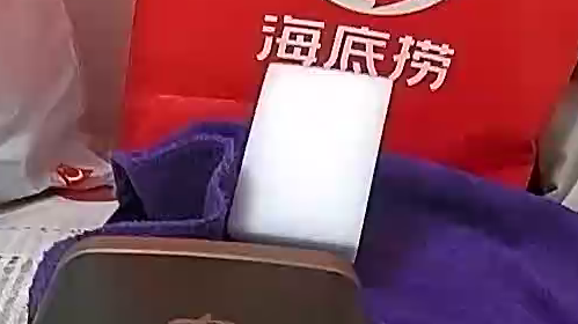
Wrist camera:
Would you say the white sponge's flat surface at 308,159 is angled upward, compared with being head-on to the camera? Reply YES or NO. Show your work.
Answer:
Normal (right, down, forward): x=-0.02, y=-0.35, z=-0.94
Result: YES
